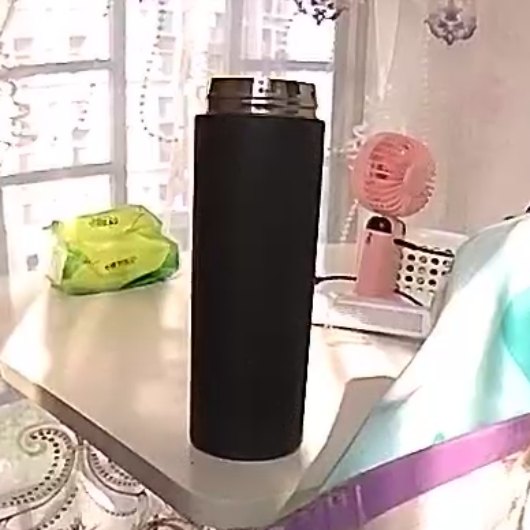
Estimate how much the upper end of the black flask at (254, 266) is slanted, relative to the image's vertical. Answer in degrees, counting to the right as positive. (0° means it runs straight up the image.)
2
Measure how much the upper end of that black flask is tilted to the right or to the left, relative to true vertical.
To the right by 2°.
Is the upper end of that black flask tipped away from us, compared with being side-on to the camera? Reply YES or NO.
NO
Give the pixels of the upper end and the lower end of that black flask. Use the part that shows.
(262, 77) and (246, 460)
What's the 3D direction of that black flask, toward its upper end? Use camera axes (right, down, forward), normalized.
[0.05, -0.99, -0.15]
